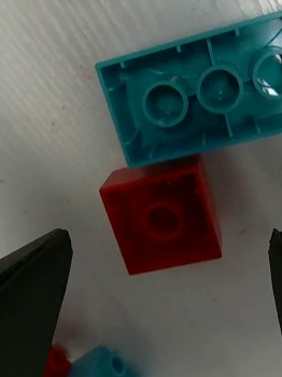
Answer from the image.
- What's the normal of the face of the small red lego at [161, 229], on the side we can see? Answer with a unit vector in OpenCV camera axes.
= x=-0.17, y=0.31, z=-0.93
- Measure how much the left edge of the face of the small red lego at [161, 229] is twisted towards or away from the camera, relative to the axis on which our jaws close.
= 4° away
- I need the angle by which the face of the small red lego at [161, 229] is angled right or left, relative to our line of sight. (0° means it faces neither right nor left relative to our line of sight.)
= 8° left
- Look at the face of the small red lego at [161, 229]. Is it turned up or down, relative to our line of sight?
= down
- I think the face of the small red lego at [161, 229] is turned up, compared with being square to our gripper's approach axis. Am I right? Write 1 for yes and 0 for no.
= 1
